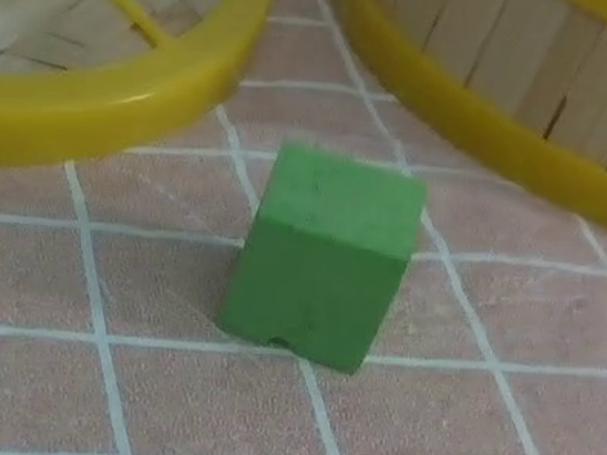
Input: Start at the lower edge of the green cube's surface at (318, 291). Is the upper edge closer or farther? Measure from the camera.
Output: Closer.
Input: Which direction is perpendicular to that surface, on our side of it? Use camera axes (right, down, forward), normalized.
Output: x=-0.13, y=0.50, z=-0.86
